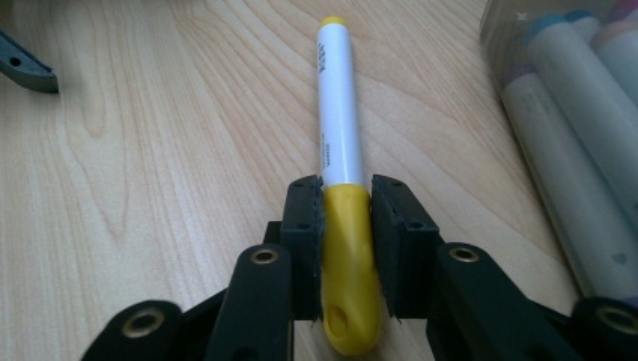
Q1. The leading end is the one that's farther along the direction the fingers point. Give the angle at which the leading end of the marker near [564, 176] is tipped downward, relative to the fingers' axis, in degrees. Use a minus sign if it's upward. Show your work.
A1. Ends: upper [514, 69]; lower [626, 301]
Axis, lower to upper (right, down, forward): x=-0.05, y=-0.87, z=0.48
Fingers: x=-0.01, y=-0.31, z=0.95
Result: -43

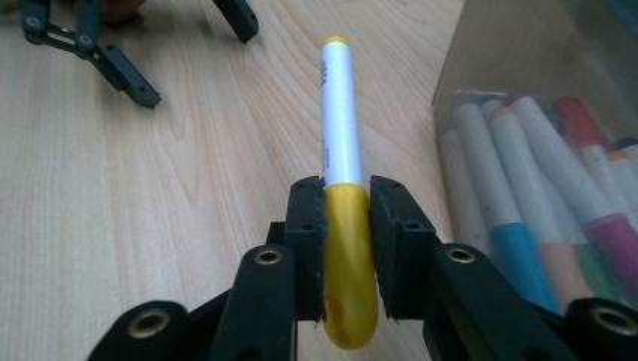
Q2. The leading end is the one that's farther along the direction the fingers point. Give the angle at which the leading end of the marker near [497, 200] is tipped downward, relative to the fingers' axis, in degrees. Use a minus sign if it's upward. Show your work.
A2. Ends: upper [461, 99]; lower [538, 314]
Axis, lower to upper (right, down, forward): x=0.01, y=-0.82, z=0.58
Fingers: x=-0.01, y=-0.31, z=0.95
Result: -37

